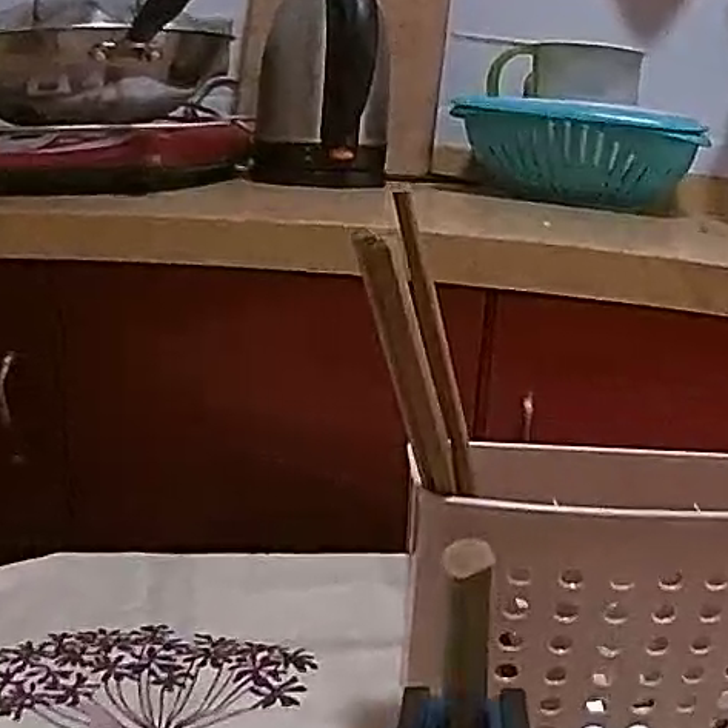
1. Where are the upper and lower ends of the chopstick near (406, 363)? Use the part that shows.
(367, 228) and (446, 498)
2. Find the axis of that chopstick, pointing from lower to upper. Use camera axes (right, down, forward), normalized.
(-0.27, -0.83, -0.49)
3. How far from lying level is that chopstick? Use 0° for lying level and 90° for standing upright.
65 deg
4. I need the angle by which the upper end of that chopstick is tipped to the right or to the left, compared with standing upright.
left by 18 deg
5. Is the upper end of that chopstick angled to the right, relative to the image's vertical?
no
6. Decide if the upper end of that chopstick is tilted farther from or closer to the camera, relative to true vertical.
closer
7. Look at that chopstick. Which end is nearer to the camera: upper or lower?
upper
